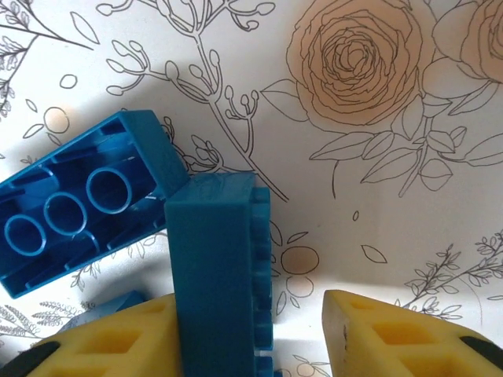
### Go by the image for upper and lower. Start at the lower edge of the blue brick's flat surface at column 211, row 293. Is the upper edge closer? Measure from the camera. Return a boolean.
true

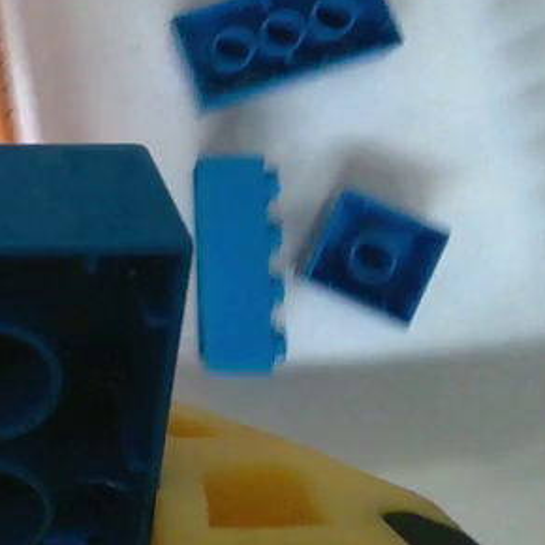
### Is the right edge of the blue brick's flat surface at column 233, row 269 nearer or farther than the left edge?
farther

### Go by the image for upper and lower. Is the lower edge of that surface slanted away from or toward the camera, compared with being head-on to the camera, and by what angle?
1° away

